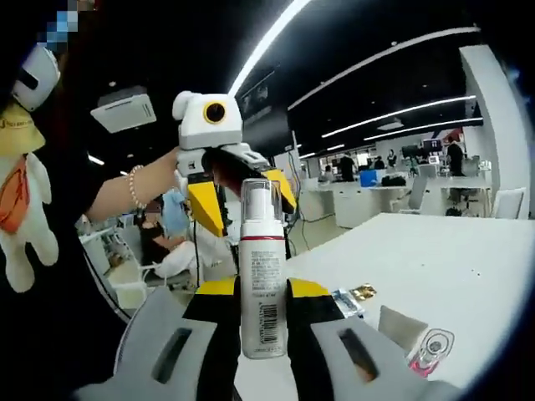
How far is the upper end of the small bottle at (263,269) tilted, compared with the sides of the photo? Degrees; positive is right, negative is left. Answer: -1
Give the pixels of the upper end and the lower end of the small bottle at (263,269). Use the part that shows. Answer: (261,178) and (265,358)
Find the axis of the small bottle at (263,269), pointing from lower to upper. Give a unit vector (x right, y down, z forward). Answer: (-0.03, -0.90, 0.44)
